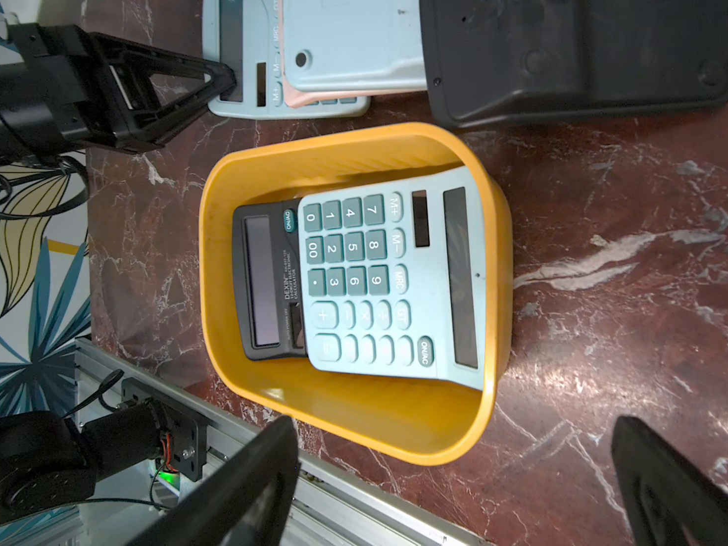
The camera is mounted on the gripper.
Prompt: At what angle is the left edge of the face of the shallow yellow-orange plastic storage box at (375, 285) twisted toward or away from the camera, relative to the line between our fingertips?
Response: 20° away from the camera.

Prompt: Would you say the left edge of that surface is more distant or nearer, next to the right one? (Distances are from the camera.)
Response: More distant.

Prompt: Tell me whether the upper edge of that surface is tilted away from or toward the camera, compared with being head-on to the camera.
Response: Toward the camera.

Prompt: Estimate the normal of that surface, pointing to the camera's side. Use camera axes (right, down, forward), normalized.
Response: x=-0.57, y=0.09, z=-0.81

